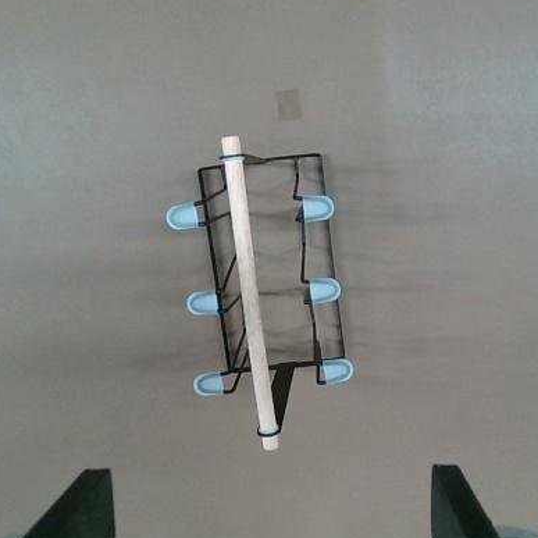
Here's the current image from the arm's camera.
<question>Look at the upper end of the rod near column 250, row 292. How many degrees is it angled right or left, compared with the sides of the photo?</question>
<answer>7 degrees left.</answer>
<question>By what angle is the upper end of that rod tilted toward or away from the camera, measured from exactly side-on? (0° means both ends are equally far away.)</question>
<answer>7 degrees toward.</answer>
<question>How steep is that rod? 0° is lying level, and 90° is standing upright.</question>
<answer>5 degrees.</answer>
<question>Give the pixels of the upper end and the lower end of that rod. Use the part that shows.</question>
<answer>column 230, row 136 and column 270, row 450</answer>
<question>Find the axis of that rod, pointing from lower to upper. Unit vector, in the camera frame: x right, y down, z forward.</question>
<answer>[-0.12, -0.99, -0.07]</answer>
